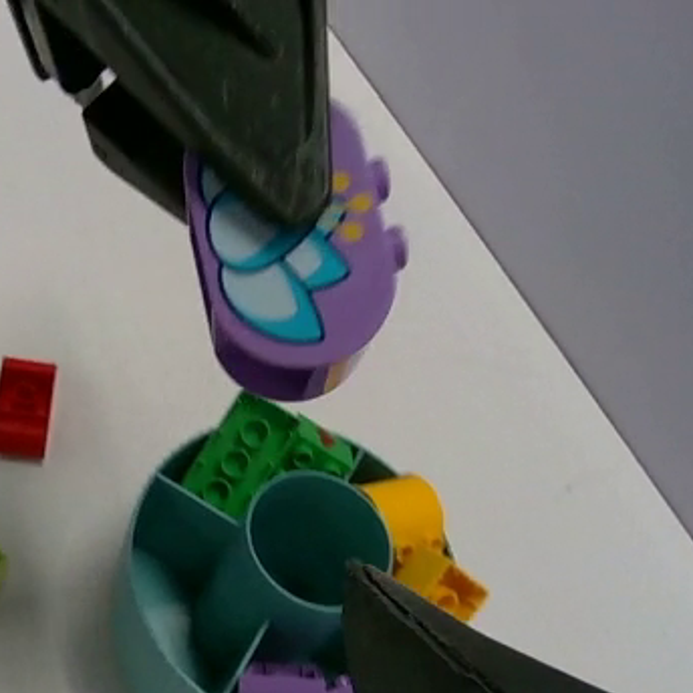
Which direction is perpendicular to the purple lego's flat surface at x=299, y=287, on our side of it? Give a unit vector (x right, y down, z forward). x=0.15, y=-0.25, z=-0.96
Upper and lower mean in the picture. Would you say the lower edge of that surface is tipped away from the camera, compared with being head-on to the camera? Nope
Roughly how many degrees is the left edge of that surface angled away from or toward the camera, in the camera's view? 5° toward the camera
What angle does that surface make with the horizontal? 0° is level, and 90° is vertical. 30°
